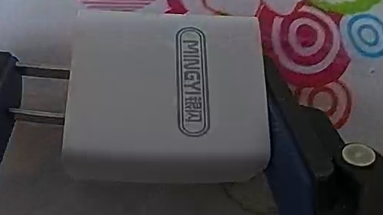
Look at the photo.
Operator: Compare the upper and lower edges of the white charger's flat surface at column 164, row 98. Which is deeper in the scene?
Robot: the upper edge
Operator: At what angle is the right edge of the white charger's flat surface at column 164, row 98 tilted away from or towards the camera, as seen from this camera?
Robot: 5° away from the camera
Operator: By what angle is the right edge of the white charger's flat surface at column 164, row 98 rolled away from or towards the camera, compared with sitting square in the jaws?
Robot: 0°
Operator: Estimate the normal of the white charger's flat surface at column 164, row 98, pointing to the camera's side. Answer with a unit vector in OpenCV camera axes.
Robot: [0.14, -0.30, -0.94]
